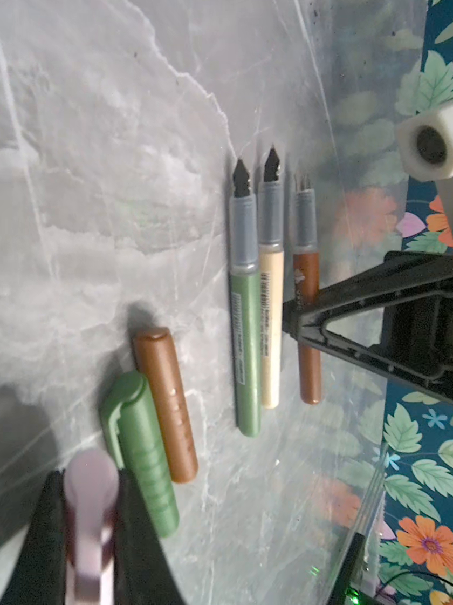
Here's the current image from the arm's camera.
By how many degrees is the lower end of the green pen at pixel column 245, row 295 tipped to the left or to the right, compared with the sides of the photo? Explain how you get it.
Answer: Ends: lower column 248, row 436; upper column 242, row 158
Result: Right by 1°
